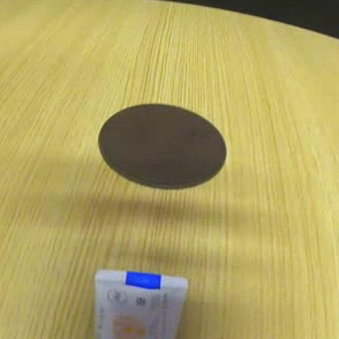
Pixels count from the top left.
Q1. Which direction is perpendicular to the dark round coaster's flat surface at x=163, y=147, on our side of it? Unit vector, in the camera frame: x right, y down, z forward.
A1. (0.17, -0.69, -0.71)

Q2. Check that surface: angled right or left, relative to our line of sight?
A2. right

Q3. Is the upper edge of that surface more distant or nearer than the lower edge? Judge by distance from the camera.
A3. more distant

